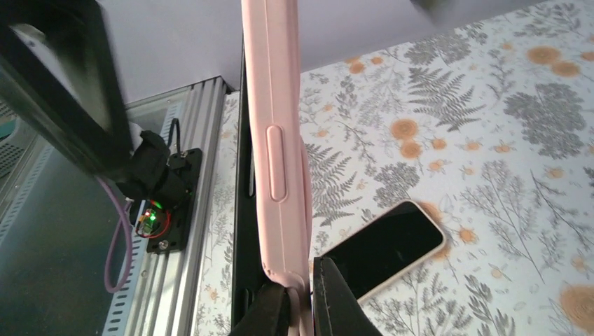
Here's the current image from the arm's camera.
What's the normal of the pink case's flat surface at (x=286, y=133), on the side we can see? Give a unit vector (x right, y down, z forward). (0.04, 0.07, -1.00)
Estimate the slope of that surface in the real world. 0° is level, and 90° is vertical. 43°
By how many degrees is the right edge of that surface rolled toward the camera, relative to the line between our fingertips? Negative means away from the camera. -5
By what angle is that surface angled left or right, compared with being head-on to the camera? Right by 1°
